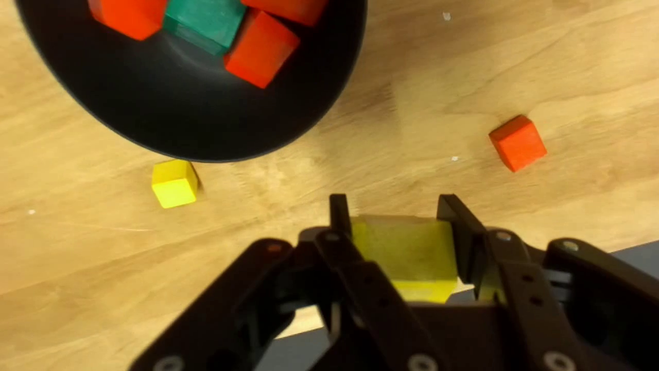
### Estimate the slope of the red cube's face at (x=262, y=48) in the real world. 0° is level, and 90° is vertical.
15 deg

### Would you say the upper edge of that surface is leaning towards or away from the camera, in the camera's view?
towards the camera

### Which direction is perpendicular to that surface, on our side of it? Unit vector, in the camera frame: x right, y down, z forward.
x=0.25, y=0.56, z=-0.79

